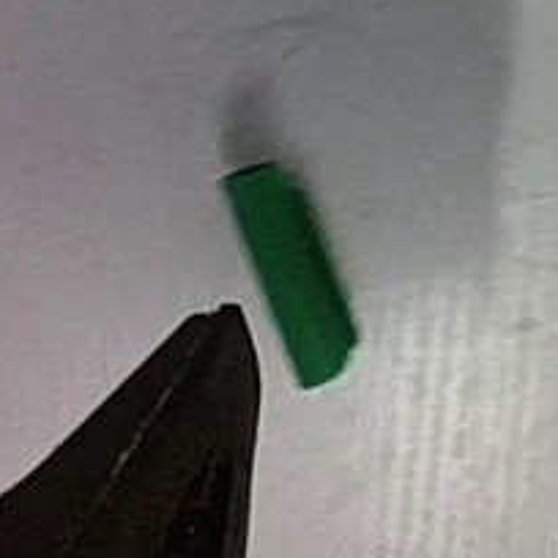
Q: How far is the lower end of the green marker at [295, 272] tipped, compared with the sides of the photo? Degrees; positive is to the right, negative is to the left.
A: 21
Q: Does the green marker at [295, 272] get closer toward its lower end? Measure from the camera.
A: No
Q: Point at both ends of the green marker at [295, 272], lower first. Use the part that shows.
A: [338, 379] and [256, 163]
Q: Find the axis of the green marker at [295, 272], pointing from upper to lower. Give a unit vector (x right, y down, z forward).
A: x=0.33, y=0.91, z=0.25
